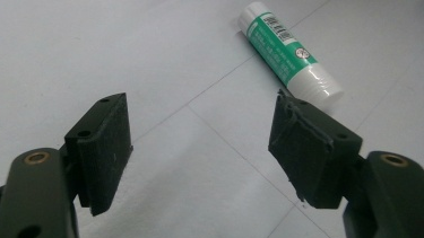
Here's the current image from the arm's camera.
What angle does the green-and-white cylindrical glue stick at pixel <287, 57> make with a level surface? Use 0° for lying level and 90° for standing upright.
0 deg
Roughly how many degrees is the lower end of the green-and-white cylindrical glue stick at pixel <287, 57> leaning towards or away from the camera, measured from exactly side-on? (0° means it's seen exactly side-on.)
Towards the camera by 26 deg
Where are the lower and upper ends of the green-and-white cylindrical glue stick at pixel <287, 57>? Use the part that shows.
<331, 106> and <244, 9>
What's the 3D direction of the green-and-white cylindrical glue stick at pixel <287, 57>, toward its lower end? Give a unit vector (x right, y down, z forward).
(0.48, 0.78, -0.41)
